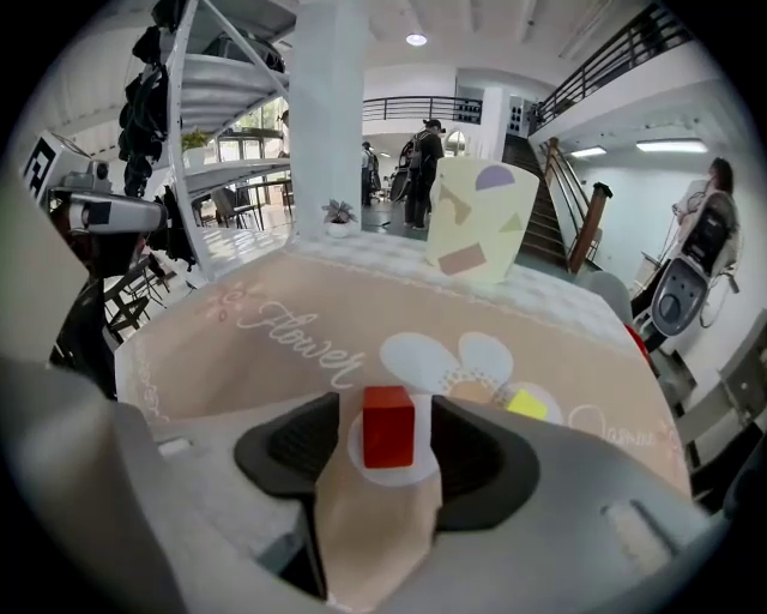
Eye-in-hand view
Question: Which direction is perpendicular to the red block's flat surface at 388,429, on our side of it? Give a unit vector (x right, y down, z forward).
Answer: x=0.10, y=-0.23, z=-0.97

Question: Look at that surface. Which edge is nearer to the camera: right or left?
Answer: left

